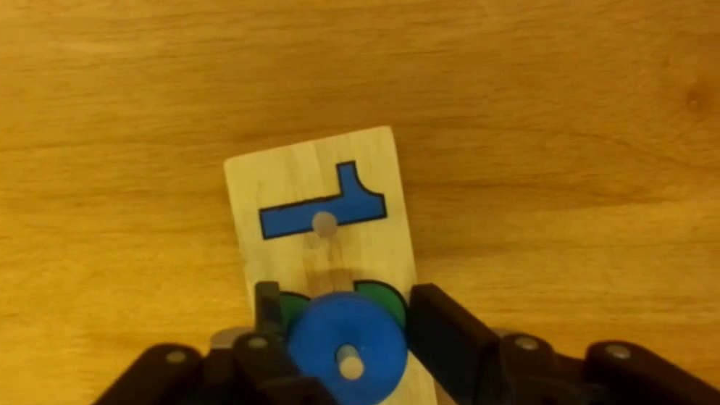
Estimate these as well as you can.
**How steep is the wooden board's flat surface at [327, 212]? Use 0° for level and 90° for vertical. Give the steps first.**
Normal (right, down, forward): (0.10, -0.06, -0.99)
Up: (0.12, 0.02, -0.99)
Result: 5°

